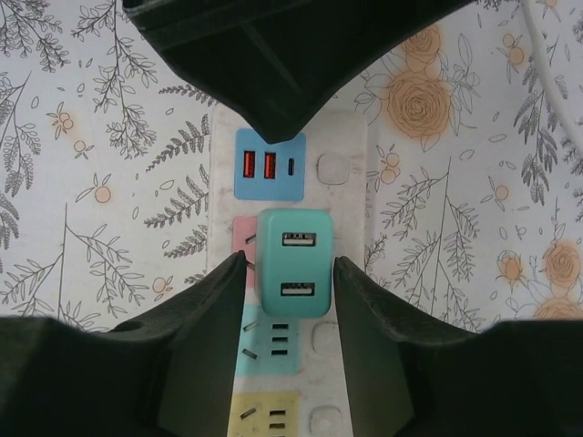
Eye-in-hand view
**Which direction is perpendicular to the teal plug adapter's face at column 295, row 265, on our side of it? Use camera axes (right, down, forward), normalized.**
[0.16, -0.01, -0.99]

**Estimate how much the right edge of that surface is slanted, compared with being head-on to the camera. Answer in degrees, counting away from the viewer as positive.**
10

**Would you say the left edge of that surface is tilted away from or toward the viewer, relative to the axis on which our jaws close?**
toward

